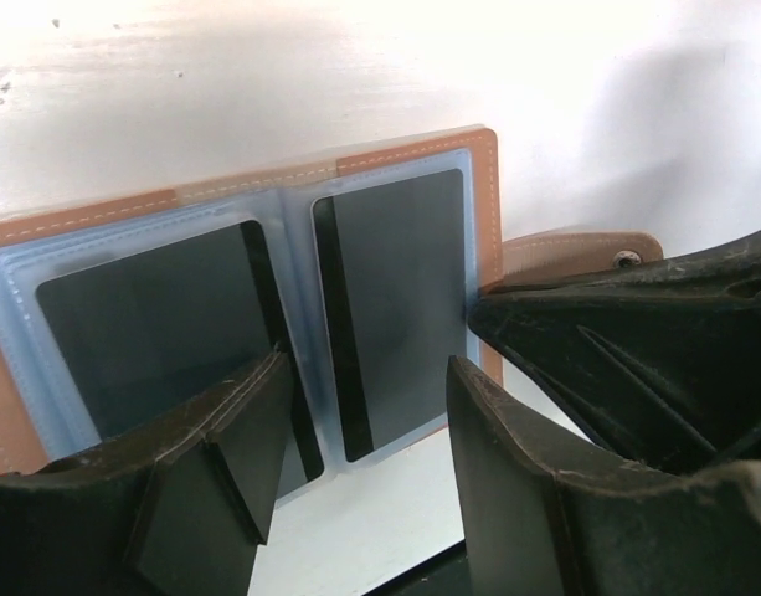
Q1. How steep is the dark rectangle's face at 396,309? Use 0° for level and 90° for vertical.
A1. 1°.

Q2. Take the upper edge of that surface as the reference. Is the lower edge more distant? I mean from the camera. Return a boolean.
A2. True

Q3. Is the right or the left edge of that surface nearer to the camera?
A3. Left.

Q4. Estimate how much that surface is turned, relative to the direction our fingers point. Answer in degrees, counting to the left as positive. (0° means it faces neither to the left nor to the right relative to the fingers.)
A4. -33

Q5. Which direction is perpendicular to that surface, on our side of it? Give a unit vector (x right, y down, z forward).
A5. [0.47, 0.29, -0.84]

